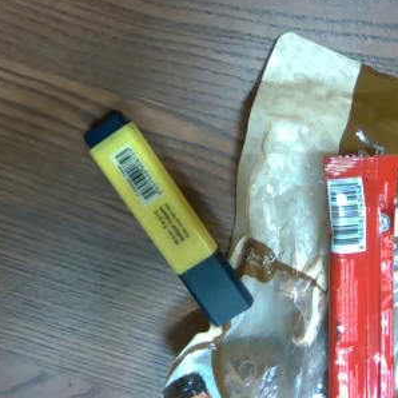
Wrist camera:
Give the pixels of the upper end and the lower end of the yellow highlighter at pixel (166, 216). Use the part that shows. (98, 121) and (236, 315)
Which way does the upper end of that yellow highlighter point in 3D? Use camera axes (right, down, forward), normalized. (-0.56, -0.81, -0.19)
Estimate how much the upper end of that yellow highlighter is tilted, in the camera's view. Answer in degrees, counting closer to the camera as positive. 11
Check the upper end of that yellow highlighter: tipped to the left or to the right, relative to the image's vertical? left
